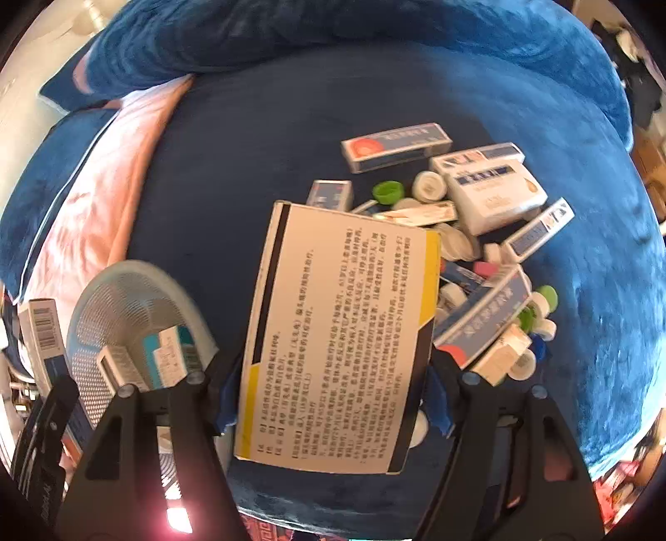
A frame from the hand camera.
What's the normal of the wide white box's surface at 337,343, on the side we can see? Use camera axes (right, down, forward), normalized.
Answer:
(0.08, -0.19, -0.98)
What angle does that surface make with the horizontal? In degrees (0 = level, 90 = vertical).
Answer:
13°
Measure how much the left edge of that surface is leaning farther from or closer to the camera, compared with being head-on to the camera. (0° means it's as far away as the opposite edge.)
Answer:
Closer to the camera by 5°
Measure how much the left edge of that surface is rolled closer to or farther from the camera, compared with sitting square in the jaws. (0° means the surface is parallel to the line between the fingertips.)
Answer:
Closer to the camera by 3°
